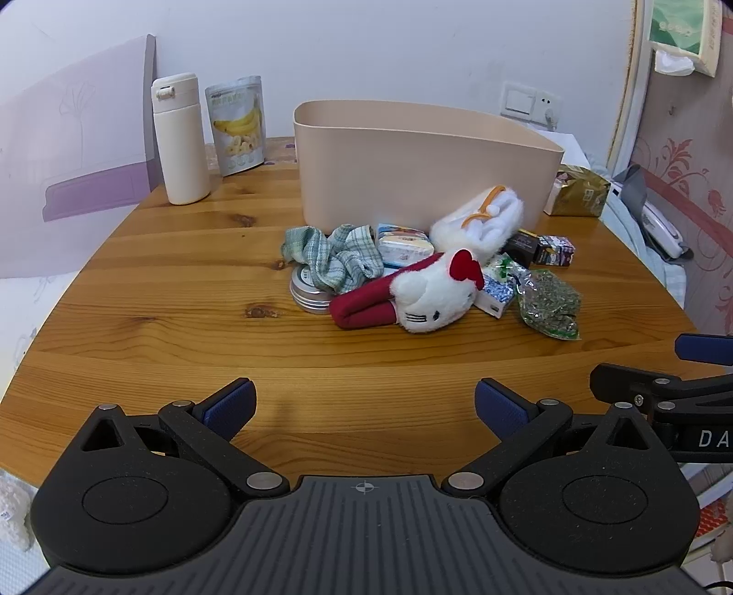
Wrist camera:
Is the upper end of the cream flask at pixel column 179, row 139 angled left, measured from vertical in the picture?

Yep

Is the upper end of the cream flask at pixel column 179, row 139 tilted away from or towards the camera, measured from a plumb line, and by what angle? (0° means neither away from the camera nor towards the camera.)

2 degrees towards the camera

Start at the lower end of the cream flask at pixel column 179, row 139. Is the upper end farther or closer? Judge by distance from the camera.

Closer

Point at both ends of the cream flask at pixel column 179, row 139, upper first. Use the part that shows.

column 171, row 75 and column 191, row 203

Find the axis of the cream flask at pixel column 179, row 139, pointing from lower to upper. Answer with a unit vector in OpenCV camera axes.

(0.07, -0.73, -0.68)

